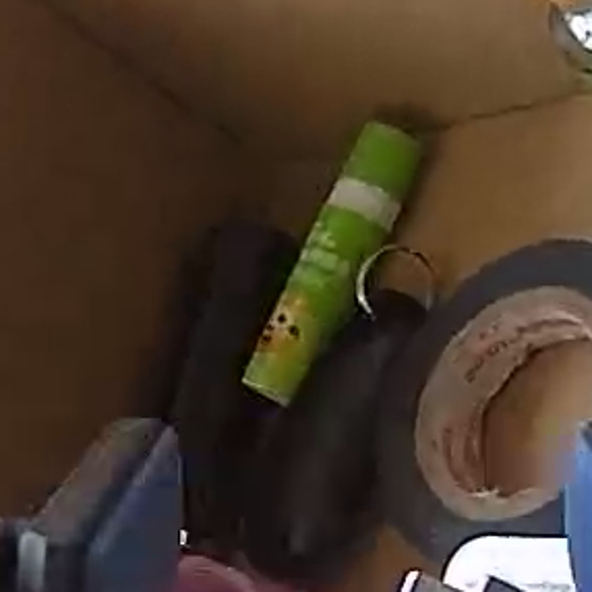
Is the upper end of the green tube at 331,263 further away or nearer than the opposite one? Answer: Further away.
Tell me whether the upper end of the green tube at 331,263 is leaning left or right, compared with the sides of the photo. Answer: Right.
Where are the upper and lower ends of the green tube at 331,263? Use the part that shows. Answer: 400,129 and 262,396
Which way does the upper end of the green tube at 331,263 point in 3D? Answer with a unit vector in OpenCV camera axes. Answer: (0.46, -0.88, 0.12)
